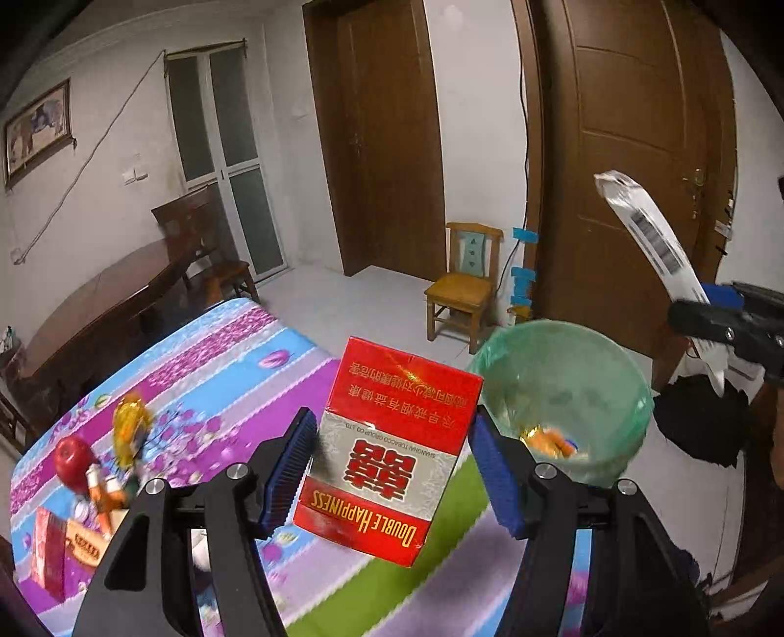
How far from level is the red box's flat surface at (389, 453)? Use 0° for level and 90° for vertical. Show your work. Normal (right, down, forward): [-0.10, -0.28, -0.95]
Up: [-0.09, -0.81, -0.57]
Result: 38 deg.
